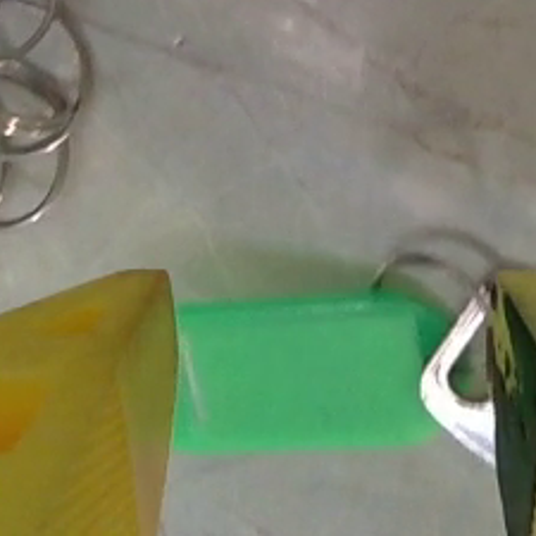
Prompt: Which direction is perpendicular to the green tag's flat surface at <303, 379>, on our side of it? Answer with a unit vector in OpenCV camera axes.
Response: (-0.14, 0.47, -0.87)

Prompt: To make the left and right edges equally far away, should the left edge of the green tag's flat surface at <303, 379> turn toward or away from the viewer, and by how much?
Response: Turn it 8° toward the viewer.

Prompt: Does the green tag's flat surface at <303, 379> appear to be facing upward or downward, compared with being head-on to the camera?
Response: Down.

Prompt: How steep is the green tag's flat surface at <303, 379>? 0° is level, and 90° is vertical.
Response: 18°.

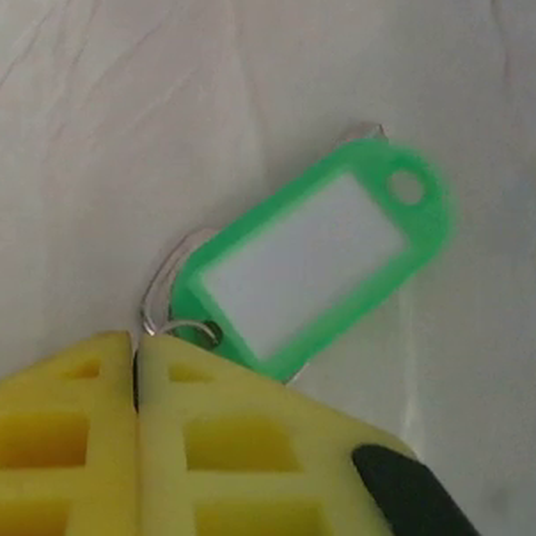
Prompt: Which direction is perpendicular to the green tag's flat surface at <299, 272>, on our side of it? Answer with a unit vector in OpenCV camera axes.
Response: (0.35, -0.15, -0.93)

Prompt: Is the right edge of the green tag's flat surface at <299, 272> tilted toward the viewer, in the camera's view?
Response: No.

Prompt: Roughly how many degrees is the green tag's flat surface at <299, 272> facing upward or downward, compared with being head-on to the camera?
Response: 9° up.

